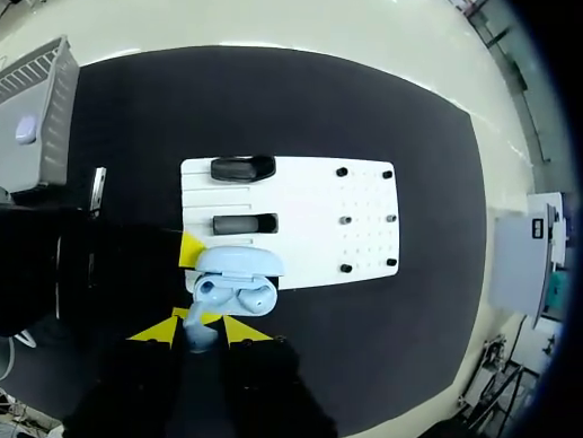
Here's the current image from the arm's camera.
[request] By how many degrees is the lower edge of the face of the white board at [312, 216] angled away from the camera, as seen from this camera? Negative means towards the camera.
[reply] -3
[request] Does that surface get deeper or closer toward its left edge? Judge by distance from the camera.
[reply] closer
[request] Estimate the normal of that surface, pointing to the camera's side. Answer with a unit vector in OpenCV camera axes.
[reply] x=0.29, y=-0.04, z=-0.96
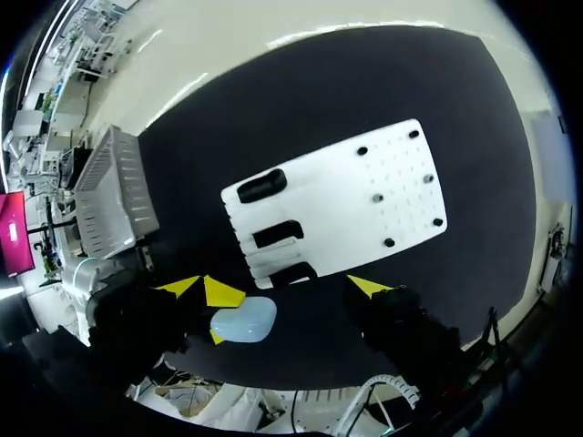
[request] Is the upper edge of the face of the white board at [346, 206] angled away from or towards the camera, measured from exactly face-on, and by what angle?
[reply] 6° towards
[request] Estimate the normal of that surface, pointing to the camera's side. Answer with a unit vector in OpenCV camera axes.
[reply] x=-0.19, y=0.17, z=-0.97
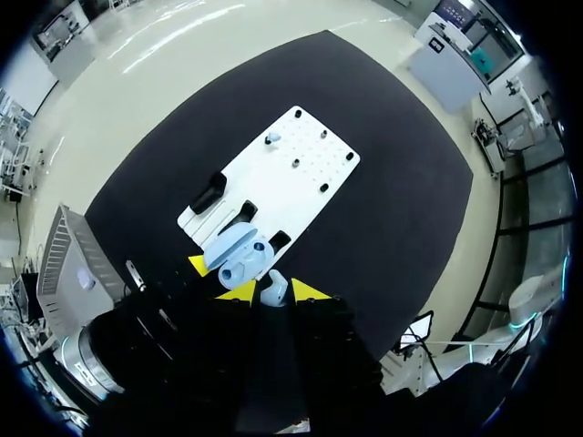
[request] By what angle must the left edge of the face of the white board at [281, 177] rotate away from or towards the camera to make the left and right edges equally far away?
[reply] turn it 6° away from the camera
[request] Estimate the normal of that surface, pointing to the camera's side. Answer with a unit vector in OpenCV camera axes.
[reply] x=0.15, y=-0.13, z=-0.98
